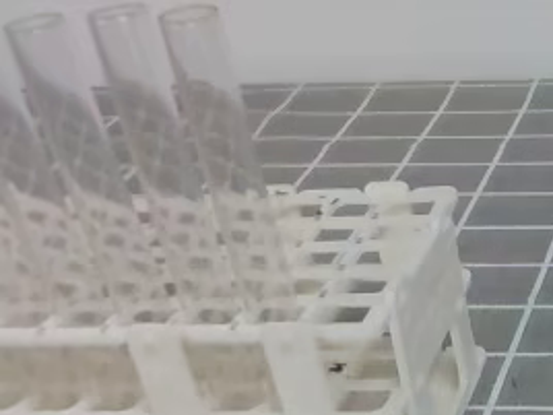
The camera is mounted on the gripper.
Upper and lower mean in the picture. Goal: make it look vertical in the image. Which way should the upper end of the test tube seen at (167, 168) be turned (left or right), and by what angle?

Turn it right by 17 degrees

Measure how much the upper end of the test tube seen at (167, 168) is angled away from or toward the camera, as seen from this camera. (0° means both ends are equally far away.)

Toward by 17 degrees

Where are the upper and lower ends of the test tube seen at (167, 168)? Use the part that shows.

(118, 5) and (214, 319)

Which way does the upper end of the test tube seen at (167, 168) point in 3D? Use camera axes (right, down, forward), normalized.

[-0.21, -0.92, -0.33]

